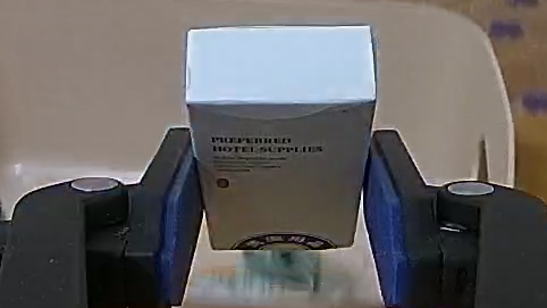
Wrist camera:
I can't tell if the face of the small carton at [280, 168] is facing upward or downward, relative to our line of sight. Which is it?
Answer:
Downward
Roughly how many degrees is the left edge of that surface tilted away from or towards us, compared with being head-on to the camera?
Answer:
0 deg
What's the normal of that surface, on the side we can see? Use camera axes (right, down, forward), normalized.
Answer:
[-0.01, 0.79, -0.61]
